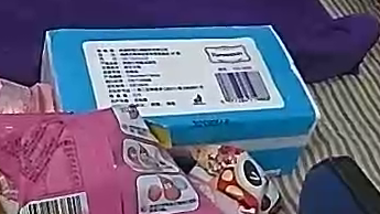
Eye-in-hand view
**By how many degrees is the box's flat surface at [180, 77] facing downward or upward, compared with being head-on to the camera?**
Upward by 48 degrees.

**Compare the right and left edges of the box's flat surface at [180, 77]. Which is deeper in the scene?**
The right edge.

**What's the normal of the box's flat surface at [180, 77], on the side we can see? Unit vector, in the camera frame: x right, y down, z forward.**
[0.22, -0.69, -0.69]

